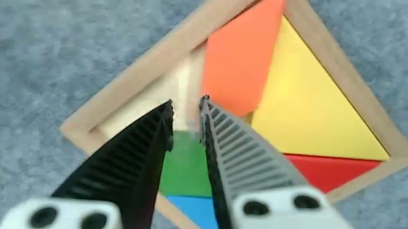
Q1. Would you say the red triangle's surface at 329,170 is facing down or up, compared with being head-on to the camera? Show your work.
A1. Normal (right, down, forward): x=0.00, y=0.59, z=-0.81
Result: Down

